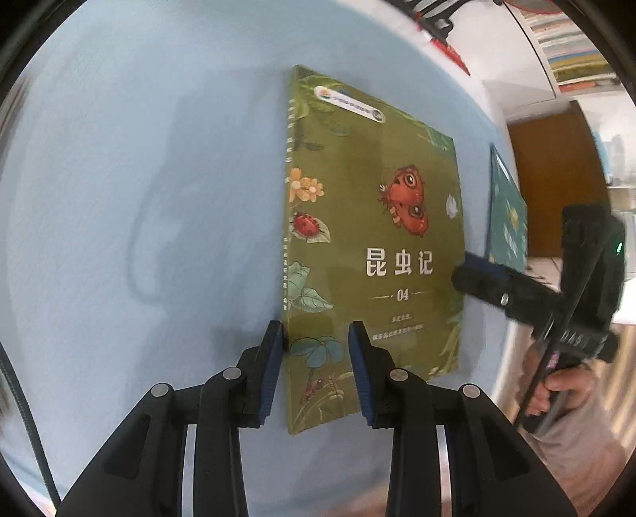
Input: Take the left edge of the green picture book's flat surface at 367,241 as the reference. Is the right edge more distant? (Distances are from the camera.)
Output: Yes
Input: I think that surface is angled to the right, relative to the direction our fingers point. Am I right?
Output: Yes
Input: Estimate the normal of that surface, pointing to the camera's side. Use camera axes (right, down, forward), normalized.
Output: (0.47, -0.01, -0.88)
